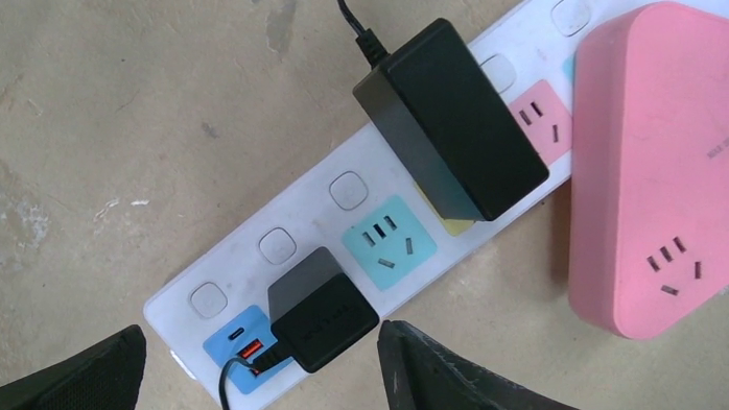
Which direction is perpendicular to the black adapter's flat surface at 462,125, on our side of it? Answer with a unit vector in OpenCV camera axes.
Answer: (0.16, 0.03, -0.99)
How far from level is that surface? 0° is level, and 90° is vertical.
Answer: 1°
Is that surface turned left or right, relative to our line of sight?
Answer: right
